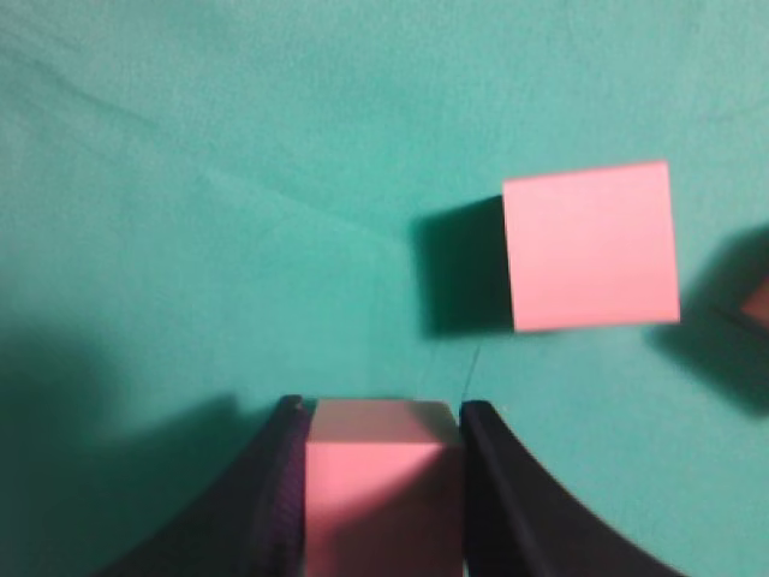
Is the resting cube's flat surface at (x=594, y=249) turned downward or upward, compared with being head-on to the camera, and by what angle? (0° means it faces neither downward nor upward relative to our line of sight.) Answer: 0°.
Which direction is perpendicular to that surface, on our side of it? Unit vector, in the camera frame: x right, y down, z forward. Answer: x=-0.19, y=0.06, z=-0.98
